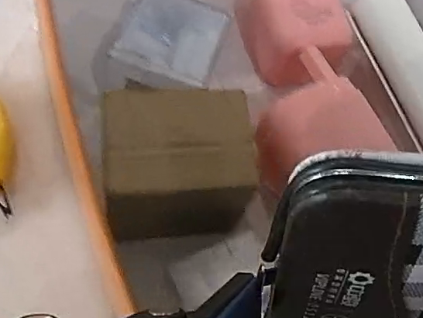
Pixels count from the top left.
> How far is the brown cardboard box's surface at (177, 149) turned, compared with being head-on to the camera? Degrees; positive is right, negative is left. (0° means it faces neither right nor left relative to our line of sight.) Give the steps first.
Normal (right, down, forward): (0.15, -0.41, -0.90)
Result: 7
